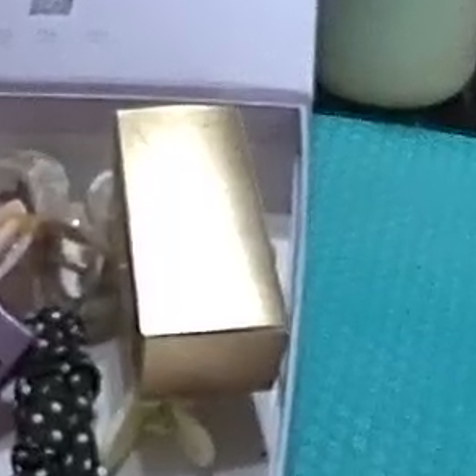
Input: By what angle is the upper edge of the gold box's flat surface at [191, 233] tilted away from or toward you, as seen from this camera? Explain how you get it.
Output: Normal (right, down, forward): x=0.07, y=-0.66, z=-0.75
Result: away by 41 degrees
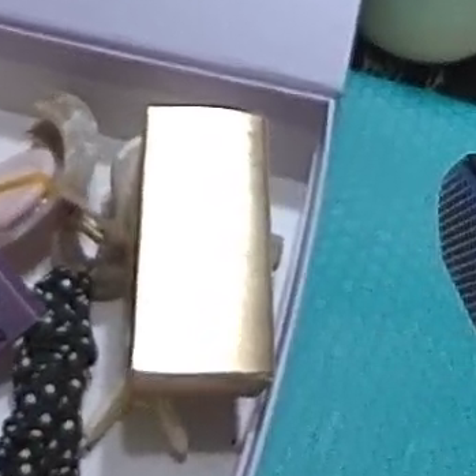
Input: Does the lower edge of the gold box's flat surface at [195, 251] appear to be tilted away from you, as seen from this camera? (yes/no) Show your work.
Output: Normal (right, down, forward): x=0.12, y=-0.40, z=-0.91
Result: no
